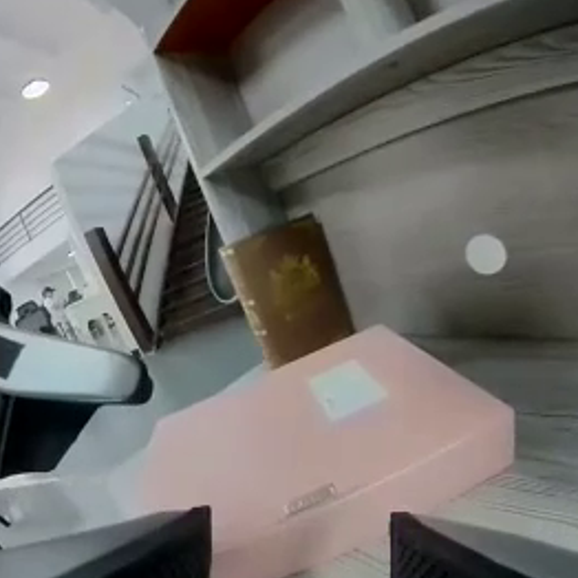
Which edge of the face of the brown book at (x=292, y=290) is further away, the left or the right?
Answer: the right edge
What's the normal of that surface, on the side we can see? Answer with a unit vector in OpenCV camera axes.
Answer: (0.54, -0.03, -0.84)
